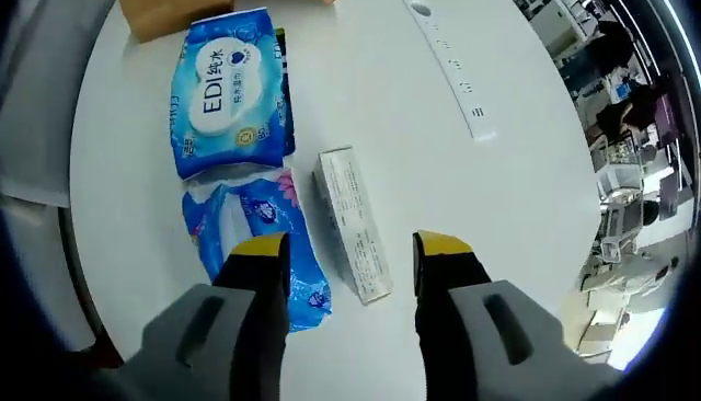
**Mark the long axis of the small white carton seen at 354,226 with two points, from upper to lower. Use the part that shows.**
330,149 and 379,301

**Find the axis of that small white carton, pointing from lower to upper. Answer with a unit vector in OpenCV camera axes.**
(-0.29, -0.96, 0.01)

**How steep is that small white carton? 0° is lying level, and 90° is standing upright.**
1°.

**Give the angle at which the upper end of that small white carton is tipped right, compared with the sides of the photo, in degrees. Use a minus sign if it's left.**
-18

